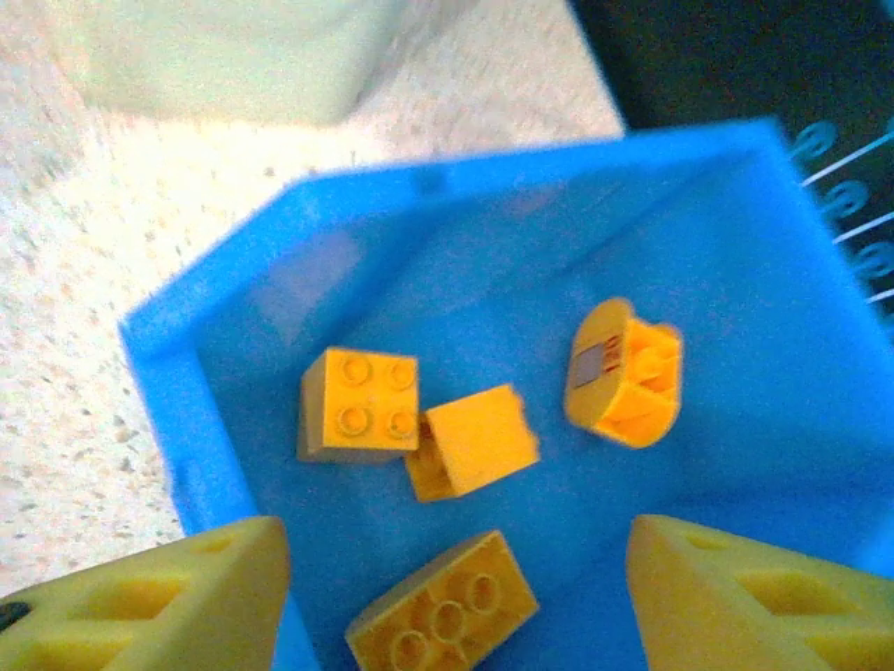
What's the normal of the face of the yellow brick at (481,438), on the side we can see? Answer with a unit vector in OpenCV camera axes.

x=0.44, y=-0.31, z=-0.84

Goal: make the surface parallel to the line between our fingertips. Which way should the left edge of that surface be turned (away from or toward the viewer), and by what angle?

Turn it 27° away from the viewer.

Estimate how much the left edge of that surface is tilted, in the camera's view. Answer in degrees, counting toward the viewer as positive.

30

